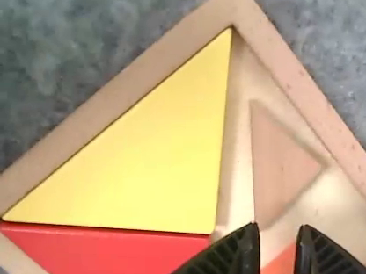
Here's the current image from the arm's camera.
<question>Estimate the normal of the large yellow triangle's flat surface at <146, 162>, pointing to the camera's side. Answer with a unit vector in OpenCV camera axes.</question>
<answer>[-0.09, 0.17, -0.98]</answer>
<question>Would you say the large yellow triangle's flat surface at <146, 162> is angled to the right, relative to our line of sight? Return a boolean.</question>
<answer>false</answer>
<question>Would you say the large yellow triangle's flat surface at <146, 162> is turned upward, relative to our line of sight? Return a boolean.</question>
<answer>false</answer>
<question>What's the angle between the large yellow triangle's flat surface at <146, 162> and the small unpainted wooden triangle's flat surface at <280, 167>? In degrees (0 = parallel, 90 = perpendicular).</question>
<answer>1°</answer>
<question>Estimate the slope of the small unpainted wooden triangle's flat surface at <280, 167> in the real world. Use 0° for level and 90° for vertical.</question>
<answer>1°</answer>
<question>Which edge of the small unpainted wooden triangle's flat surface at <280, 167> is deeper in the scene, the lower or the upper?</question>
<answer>lower</answer>
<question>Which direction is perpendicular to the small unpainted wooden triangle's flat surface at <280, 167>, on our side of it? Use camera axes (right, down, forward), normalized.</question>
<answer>[-0.11, 0.17, -0.98]</answer>
